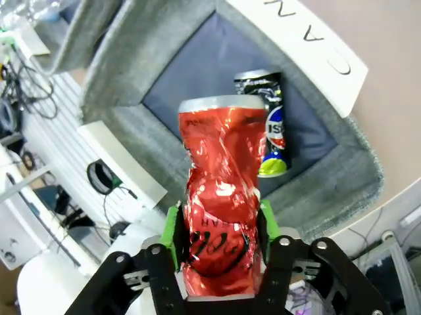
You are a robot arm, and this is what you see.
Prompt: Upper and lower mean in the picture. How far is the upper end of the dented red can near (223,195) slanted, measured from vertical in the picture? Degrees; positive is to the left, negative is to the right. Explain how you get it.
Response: Ends: upper (226,94); lower (218,297)
Result: -2

